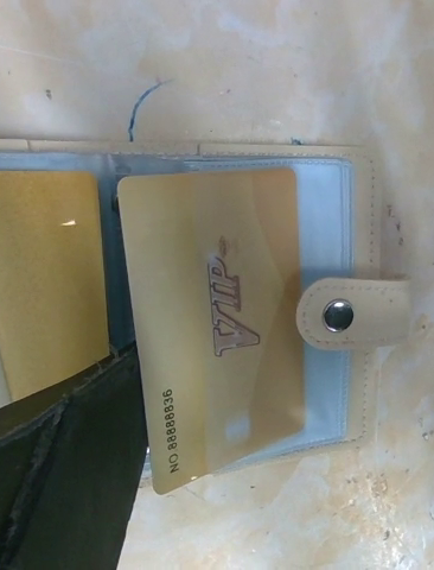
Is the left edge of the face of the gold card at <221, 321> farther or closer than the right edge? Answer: closer
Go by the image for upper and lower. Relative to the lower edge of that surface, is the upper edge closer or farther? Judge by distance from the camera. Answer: closer
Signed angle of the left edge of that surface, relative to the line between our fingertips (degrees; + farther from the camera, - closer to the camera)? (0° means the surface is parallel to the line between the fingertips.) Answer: -41
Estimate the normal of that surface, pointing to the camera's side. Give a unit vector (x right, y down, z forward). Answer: (0.52, 0.10, -0.85)
